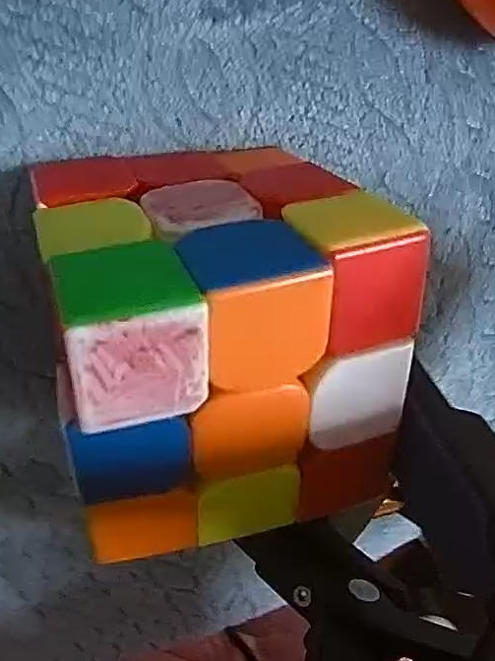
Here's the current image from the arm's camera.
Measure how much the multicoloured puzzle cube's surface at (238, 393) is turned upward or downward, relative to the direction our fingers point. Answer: 2° down.
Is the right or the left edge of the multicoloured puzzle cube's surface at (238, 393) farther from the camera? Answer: Right.
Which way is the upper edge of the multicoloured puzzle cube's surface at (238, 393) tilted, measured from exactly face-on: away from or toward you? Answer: Toward.
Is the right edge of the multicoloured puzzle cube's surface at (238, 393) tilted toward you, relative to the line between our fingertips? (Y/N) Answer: N
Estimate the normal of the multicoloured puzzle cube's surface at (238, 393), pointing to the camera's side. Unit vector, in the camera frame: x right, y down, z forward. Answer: (0.34, 0.50, -0.80)
